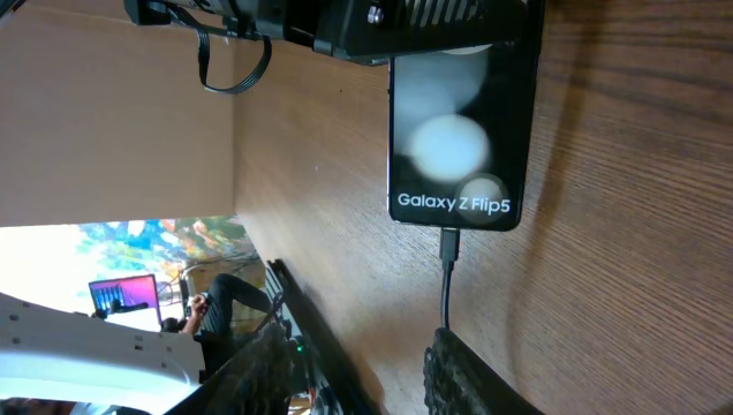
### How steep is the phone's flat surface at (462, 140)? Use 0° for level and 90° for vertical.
46 degrees

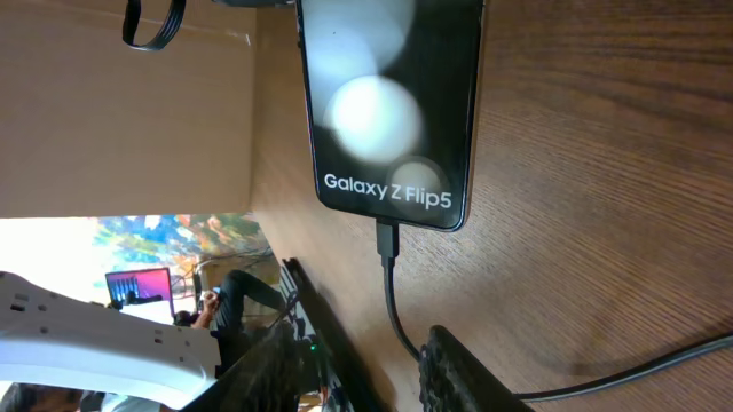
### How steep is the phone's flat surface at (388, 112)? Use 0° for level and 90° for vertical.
39 degrees

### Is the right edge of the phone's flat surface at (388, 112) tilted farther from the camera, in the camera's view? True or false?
False

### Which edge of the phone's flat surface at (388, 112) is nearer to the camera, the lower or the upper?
Upper

